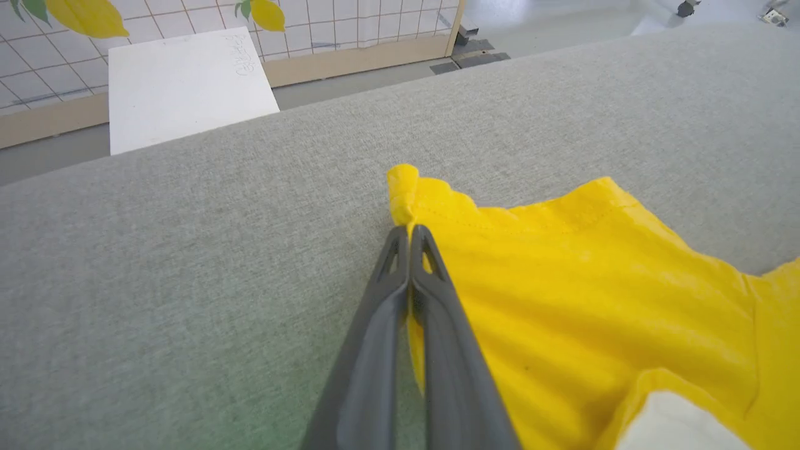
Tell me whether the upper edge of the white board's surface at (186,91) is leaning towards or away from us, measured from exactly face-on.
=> Away from us.
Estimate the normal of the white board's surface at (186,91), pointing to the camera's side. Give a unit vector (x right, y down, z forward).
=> [0.14, -0.42, -0.90]
